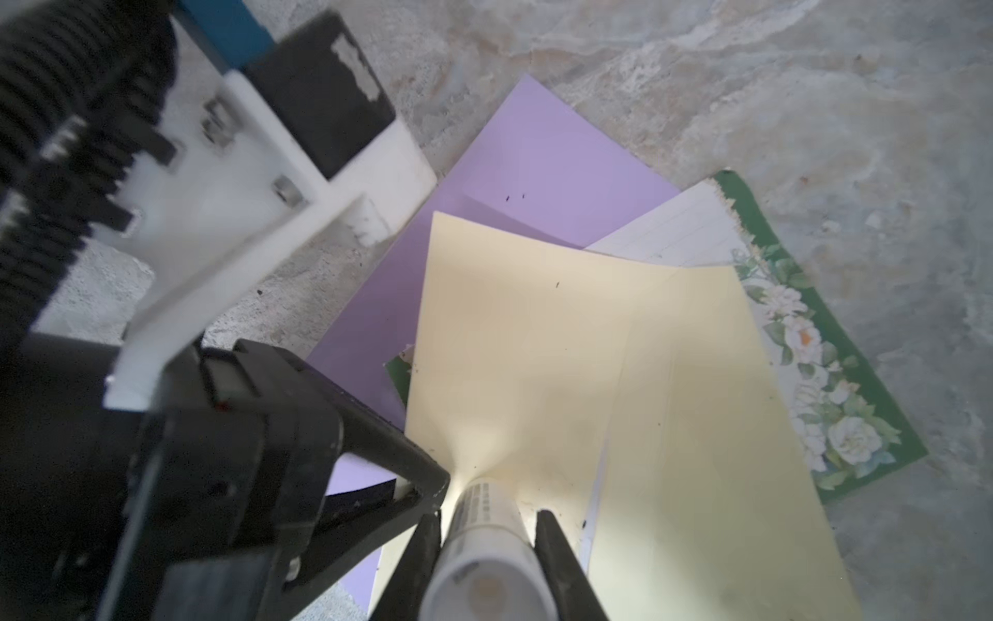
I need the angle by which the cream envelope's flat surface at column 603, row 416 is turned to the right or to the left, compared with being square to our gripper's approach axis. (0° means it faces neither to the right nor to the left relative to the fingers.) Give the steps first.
Normal (right, down, forward): [-0.05, -0.18, -0.98]
Fingers: [-0.05, -0.39, 0.92]
Result: to the left by 7 degrees
